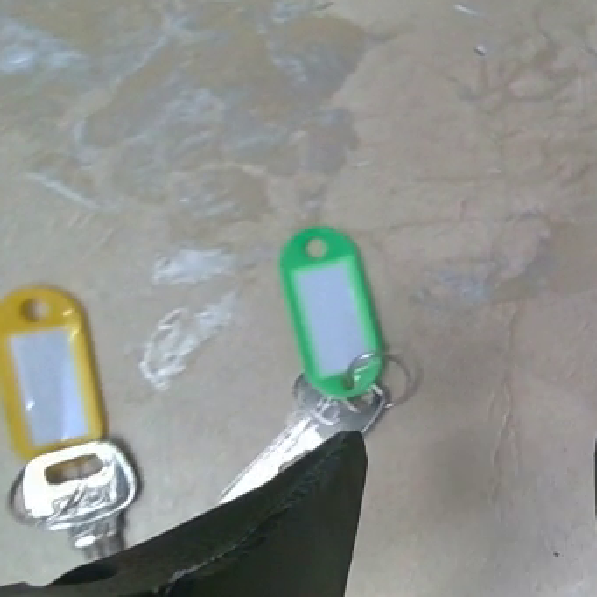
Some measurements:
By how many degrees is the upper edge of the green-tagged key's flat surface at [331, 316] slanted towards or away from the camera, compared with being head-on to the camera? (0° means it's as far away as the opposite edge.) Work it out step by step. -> Normal (right, down, forward): x=-0.18, y=-0.11, z=-0.98
Result: away by 5°
